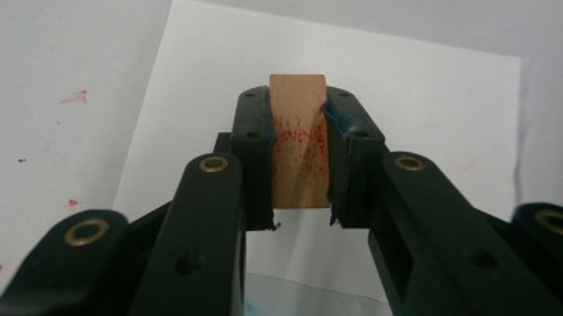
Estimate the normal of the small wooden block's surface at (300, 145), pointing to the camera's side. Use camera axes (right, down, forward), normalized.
x=0.05, y=-0.01, z=-1.00
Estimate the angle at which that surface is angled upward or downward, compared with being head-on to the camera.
3° up
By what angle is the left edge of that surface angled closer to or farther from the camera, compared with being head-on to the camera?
6° closer
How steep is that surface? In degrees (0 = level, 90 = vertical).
8°
